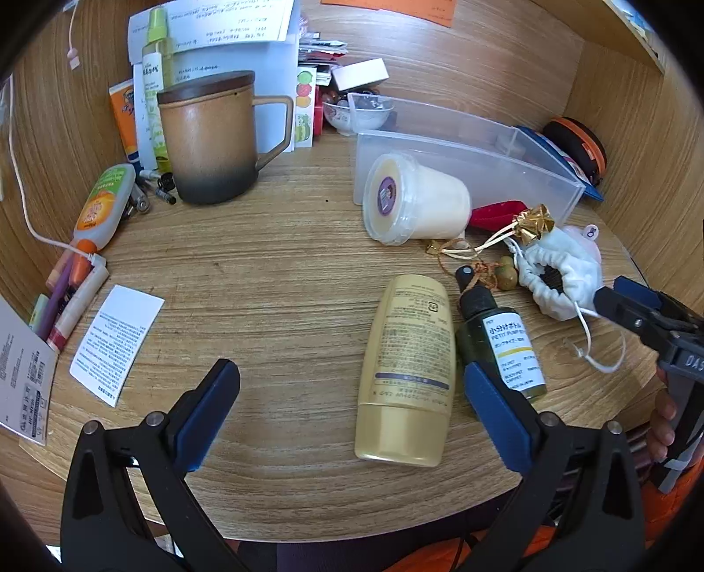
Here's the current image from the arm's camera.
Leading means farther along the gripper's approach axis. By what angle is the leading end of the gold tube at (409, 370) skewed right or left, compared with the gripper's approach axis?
Right by 13°
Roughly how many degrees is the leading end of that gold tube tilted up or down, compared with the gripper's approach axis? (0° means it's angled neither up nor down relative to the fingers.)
Up by 36°
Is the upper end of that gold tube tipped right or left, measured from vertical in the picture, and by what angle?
Right by 6°
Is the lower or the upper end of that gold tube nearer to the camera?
The lower end
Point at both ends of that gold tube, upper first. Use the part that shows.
(416, 274) and (397, 464)
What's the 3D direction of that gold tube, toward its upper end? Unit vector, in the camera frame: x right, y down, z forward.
[0.18, -0.77, 0.61]
